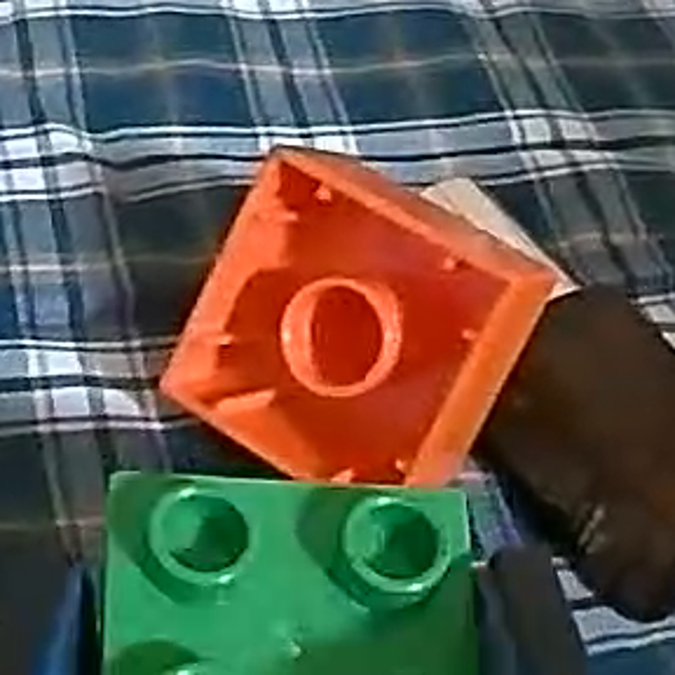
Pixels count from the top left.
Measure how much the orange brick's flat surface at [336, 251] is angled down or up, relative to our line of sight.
Down by 1°.

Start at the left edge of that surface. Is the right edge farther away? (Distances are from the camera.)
No.

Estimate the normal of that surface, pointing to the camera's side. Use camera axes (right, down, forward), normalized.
(-0.38, 0.07, -0.92)

